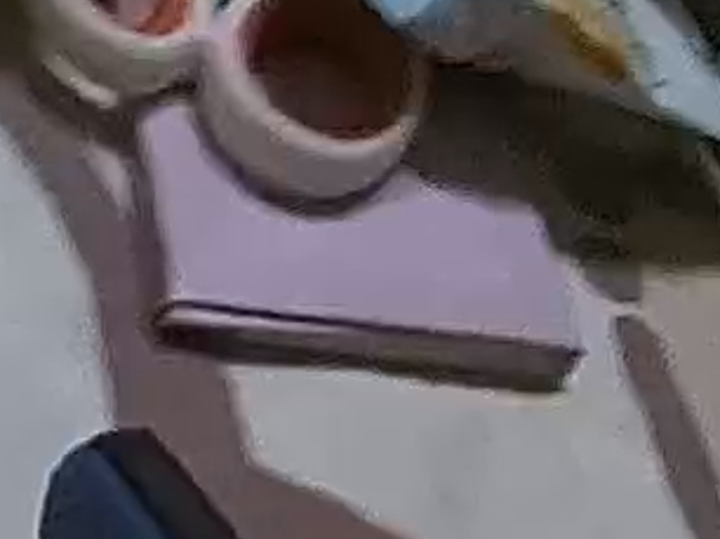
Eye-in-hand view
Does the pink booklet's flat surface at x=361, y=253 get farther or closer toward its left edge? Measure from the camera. closer
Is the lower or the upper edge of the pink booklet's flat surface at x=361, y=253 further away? upper
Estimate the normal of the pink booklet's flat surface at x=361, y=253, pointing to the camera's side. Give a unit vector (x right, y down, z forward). [0.49, -0.59, -0.64]
